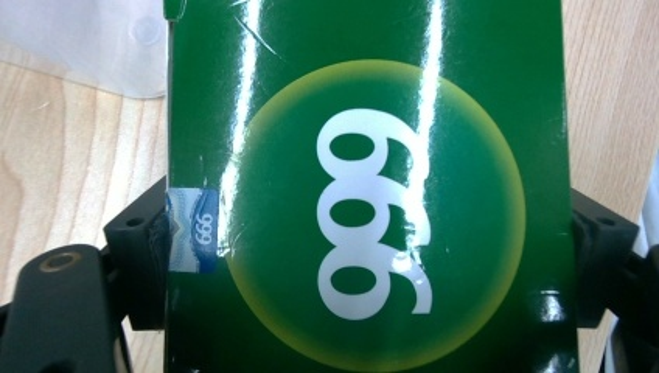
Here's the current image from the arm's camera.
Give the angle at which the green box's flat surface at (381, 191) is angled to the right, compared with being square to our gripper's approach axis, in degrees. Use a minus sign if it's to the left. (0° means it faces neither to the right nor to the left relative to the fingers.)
0
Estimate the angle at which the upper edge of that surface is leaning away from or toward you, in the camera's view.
0 deg
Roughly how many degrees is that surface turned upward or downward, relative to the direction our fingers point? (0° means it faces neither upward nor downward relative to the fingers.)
up by 18 deg
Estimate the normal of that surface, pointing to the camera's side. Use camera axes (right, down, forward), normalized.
x=0.00, y=-0.01, z=-1.00
